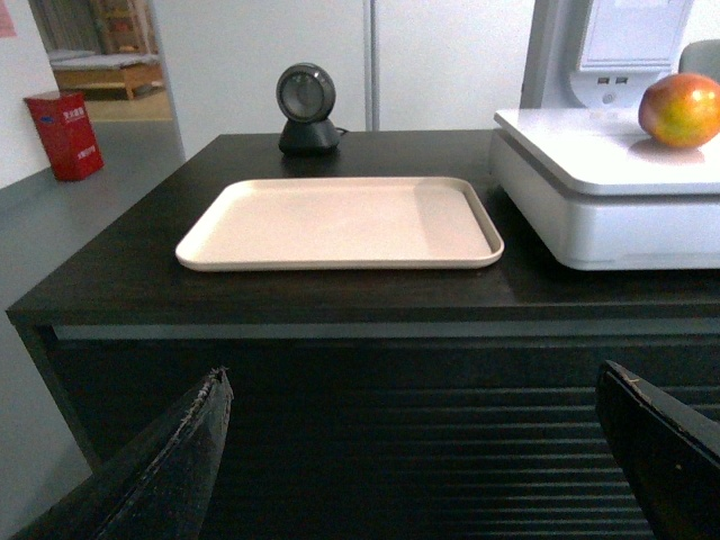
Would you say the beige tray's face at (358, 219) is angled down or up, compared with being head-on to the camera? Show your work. Normal (right, down, forward): x=-0.04, y=-0.86, z=-0.50
Result: Up
